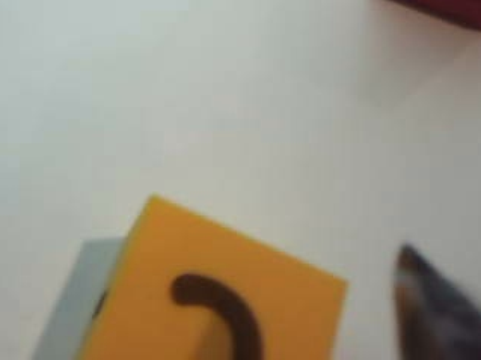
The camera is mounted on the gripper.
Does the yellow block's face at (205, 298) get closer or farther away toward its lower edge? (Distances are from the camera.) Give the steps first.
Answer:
Normal (right, down, forward): [0.27, -0.29, -0.92]
Result: Closer.
